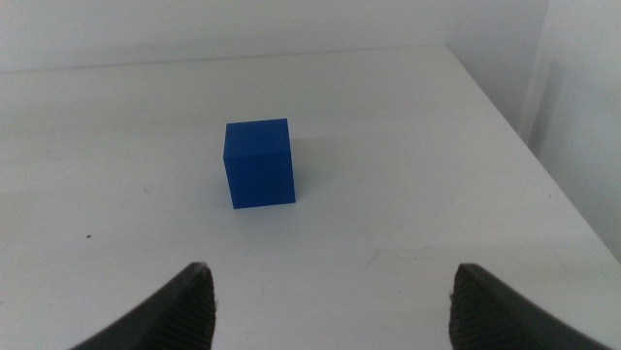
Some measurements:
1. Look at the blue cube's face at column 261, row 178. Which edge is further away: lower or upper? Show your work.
Normal (right, down, forward): x=0.12, y=0.61, z=-0.78
Result: the lower edge
